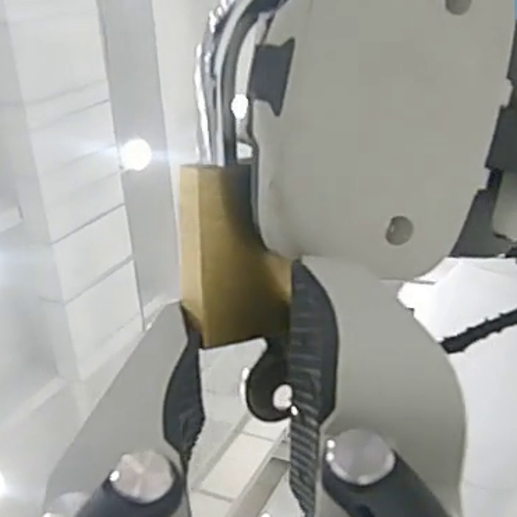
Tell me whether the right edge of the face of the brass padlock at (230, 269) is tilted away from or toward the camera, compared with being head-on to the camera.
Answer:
away from the camera
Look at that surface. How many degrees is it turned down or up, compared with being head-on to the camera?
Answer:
14 degrees down
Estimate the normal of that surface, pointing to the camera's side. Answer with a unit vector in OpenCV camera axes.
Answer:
[0.35, 0.22, -0.91]
